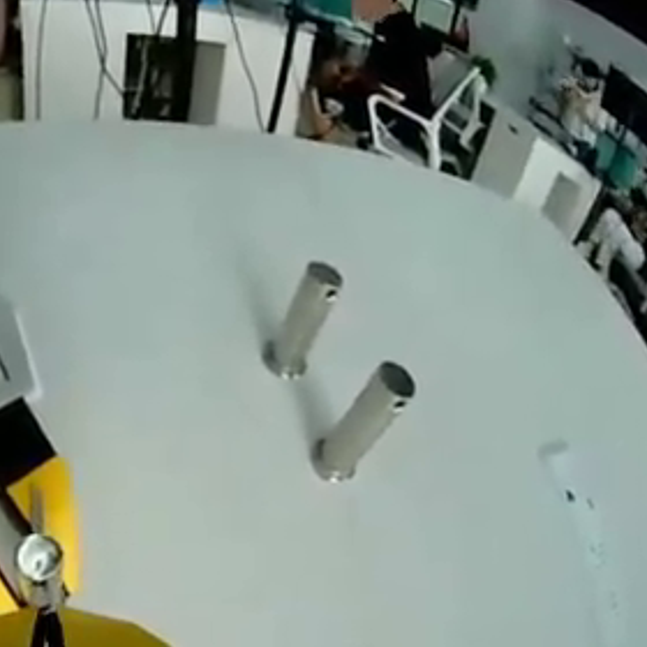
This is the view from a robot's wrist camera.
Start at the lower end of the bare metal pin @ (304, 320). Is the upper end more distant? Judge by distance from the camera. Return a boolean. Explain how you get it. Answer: Ends: upper (328, 265); lower (277, 374)
Axis, lower to upper (right, down, forward): [0.40, -0.72, -0.56]
Result: false
